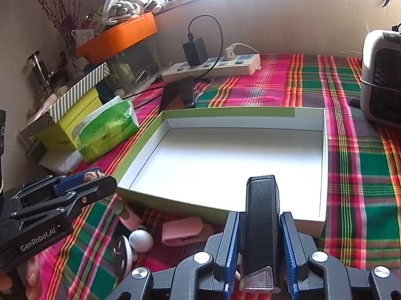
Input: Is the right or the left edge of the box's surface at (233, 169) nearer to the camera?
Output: The right edge.
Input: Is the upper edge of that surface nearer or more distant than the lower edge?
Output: More distant.
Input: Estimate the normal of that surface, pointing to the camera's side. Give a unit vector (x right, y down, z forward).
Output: x=-0.34, y=-0.70, z=-0.63
